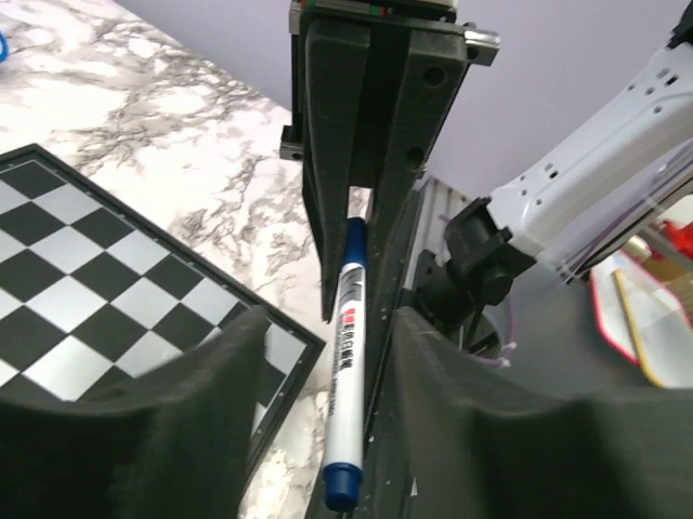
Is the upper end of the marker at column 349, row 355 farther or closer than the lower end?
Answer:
Farther
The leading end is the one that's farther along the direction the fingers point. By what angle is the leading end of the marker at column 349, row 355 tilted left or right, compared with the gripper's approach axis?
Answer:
Right by 2°
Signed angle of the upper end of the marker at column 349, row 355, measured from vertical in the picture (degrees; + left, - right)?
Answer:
-3
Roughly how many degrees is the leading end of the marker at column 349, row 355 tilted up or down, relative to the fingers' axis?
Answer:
Down by 17°
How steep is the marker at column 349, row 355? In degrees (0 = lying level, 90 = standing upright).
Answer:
11°
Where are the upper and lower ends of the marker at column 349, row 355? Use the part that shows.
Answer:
column 356, row 217 and column 340, row 512
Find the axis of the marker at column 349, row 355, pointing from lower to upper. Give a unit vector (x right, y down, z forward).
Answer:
(0.04, -0.53, 0.85)
